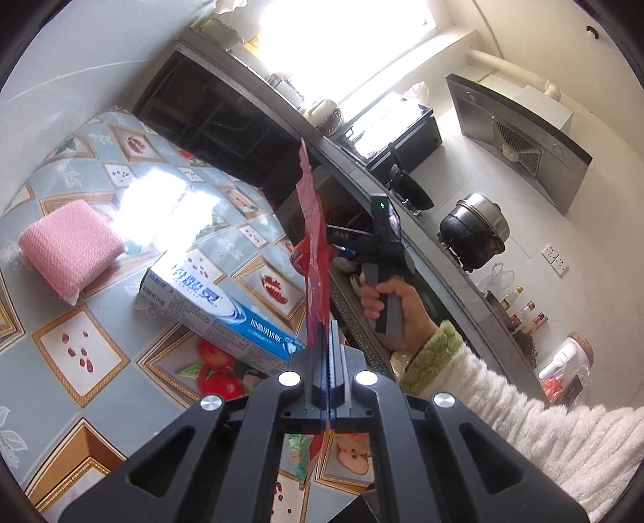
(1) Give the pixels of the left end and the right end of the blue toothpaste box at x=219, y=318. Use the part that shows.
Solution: x=151, y=264 and x=292, y=365
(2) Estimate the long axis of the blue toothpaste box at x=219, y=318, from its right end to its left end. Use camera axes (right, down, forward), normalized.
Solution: x=-0.71, y=-0.62, z=-0.33
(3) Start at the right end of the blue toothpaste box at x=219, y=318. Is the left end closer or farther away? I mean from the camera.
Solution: Closer.
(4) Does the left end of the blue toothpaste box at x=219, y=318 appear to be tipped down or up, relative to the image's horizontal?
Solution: Up.
